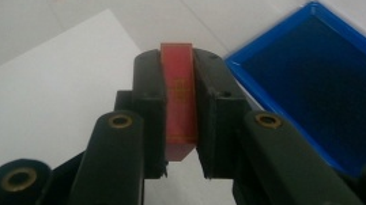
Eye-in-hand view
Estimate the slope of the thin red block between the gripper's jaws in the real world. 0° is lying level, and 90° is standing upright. 1 degree.
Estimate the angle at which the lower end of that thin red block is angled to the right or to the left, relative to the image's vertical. 4 degrees to the right.
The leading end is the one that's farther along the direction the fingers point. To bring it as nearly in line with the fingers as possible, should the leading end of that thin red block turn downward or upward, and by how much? Turn it 42 degrees downward.
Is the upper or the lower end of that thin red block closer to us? The lower end.
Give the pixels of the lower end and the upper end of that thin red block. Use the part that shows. [184, 160] and [176, 43]
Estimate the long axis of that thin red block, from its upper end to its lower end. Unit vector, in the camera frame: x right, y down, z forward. (0.06, 0.93, -0.36)
